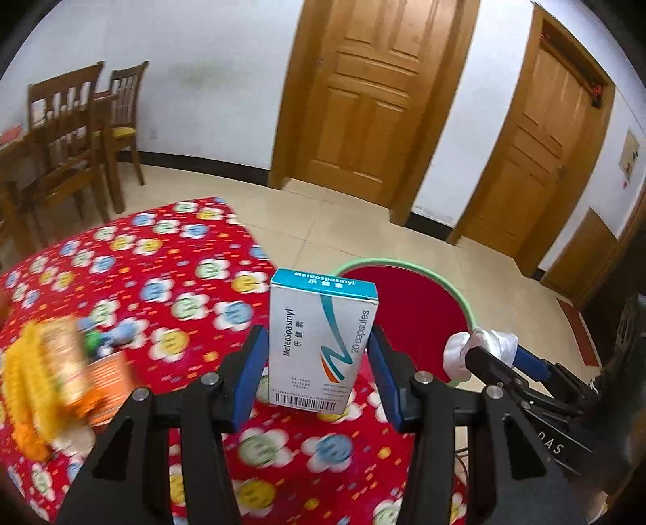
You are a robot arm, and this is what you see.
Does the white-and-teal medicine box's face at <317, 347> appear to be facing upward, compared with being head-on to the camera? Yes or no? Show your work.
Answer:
Normal (right, down, forward): [-0.10, 0.34, -0.93]
Result: no
